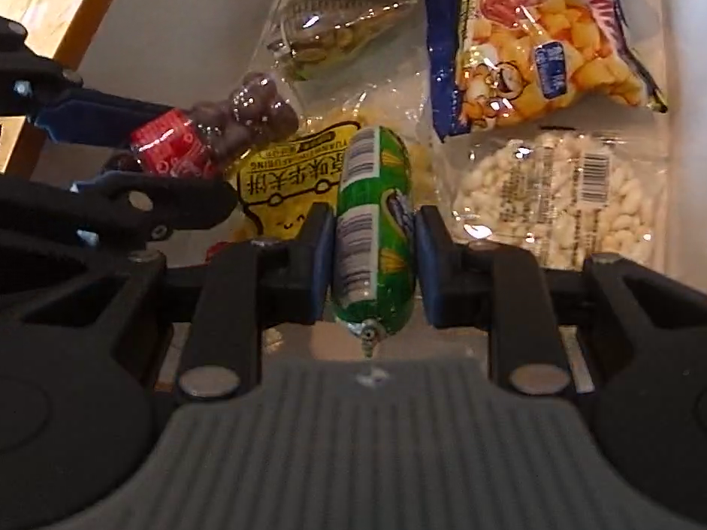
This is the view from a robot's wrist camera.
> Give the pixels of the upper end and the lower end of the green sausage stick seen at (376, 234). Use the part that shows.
(377, 126) and (375, 342)
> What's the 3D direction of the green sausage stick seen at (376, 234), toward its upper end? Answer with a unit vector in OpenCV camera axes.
[0.04, -0.85, 0.53]
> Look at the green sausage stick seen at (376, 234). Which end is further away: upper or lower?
the upper end
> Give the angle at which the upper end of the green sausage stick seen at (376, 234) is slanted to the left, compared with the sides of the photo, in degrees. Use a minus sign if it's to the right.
-1
